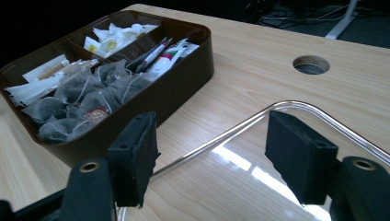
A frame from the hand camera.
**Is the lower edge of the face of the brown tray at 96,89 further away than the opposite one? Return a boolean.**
False

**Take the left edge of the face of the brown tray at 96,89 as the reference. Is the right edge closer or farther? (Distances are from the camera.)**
Closer.

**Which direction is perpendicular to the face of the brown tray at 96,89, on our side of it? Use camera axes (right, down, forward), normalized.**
[-0.15, -0.70, -0.69]

